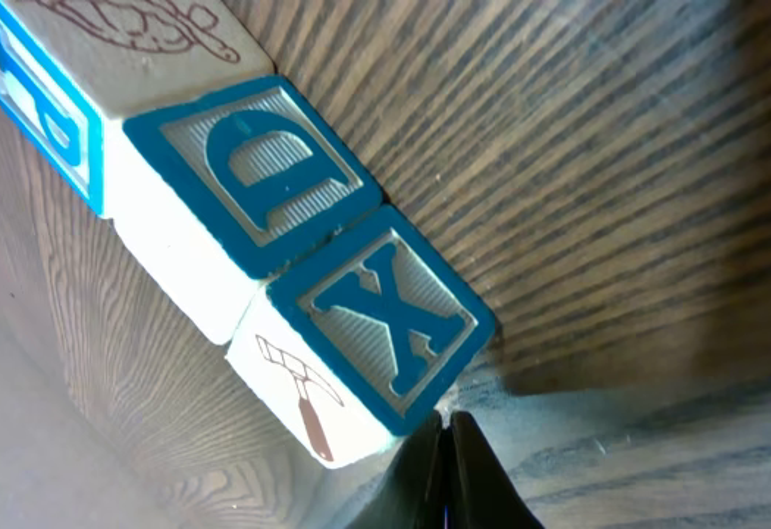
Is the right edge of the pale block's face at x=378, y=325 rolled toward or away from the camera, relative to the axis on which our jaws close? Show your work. Normal (right, down, forward): (0.38, -0.36, -0.85)
Line between the fingertips: (0.99, 0.01, -0.13)
Result: Away from the camera.
